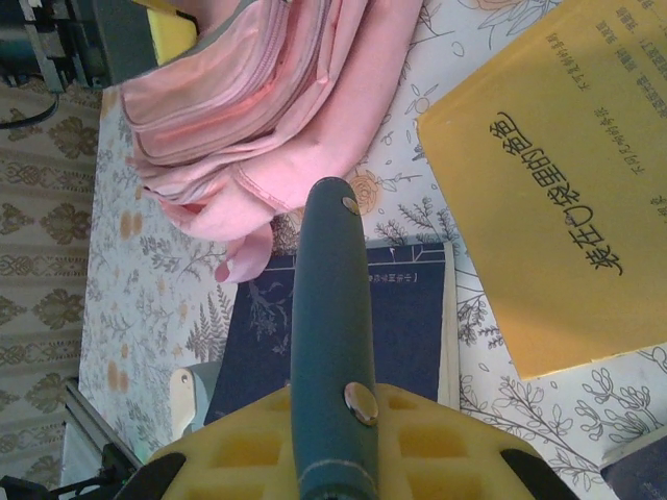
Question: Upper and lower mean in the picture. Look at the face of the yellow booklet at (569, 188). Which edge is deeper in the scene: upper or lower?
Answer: Upper

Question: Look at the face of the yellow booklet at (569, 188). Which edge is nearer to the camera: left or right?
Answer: Right

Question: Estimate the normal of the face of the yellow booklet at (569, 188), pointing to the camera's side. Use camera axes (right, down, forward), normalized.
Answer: (-0.68, -0.08, -0.73)

